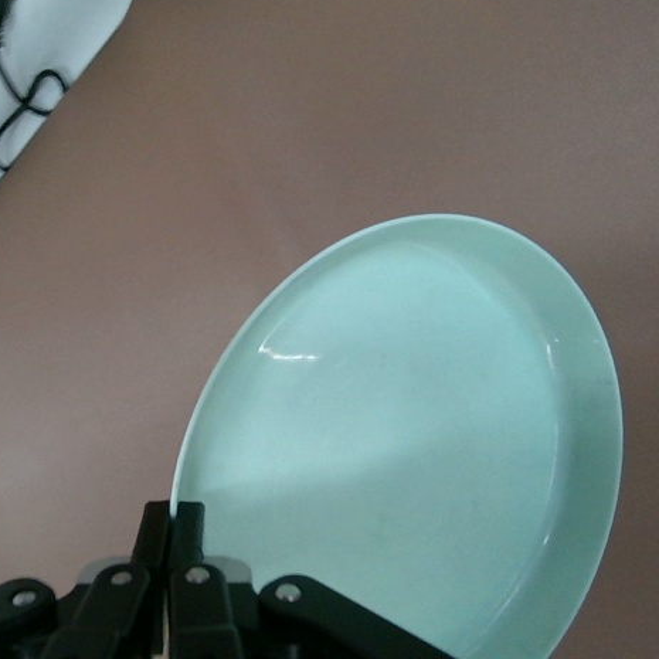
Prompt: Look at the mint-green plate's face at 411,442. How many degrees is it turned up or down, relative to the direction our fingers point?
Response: Down by 4°.

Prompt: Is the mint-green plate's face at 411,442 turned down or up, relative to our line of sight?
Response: Down.

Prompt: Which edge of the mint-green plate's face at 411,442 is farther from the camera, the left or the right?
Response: Right.

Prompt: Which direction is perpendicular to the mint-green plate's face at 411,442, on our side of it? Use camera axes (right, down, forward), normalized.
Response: (0.52, 0.15, -0.84)

